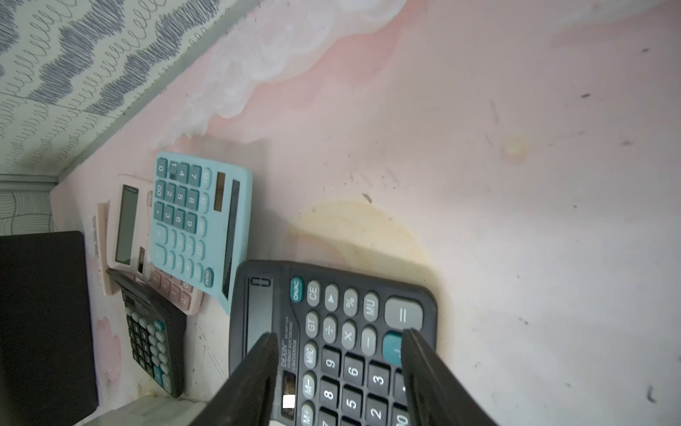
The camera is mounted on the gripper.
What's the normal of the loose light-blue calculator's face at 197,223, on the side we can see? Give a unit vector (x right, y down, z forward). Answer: (-0.41, 0.07, -0.91)
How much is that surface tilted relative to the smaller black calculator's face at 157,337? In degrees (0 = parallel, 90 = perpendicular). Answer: 8°
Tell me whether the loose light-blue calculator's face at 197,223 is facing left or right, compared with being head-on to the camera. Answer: Left
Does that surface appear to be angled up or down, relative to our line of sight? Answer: Down
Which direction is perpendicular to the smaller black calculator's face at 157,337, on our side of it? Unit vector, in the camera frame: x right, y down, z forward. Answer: (-0.48, 0.18, -0.86)
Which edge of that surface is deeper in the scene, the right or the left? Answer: Left
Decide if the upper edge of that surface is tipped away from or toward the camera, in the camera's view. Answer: Toward
